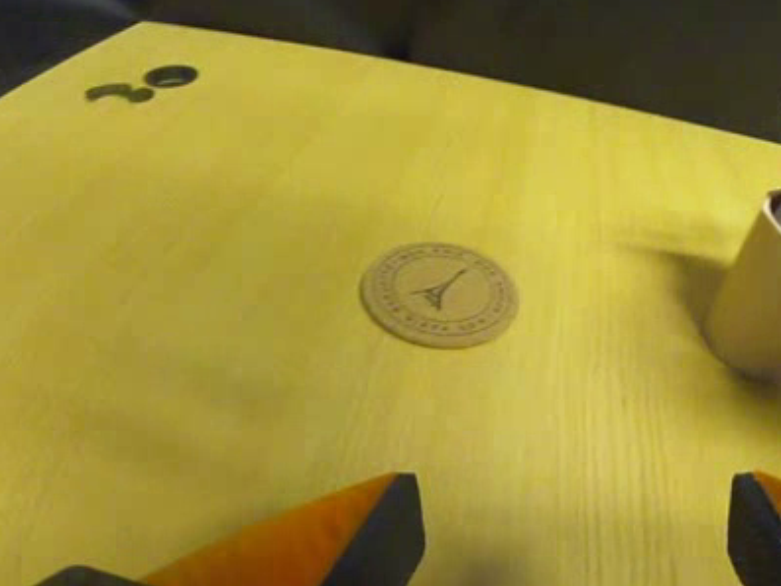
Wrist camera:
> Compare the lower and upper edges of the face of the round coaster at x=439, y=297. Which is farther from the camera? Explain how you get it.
Normal (right, down, forward): x=0.04, y=-0.68, z=-0.73
Result: the upper edge
